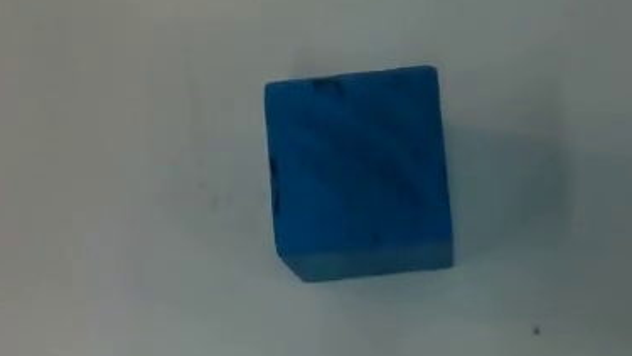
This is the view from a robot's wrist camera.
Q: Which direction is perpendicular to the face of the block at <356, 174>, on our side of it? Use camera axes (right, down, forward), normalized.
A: (-0.13, -0.27, -0.95)
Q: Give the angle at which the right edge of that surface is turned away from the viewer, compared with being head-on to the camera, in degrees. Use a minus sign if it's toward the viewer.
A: -6
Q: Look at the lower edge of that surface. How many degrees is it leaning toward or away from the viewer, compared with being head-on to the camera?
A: 16° toward the viewer
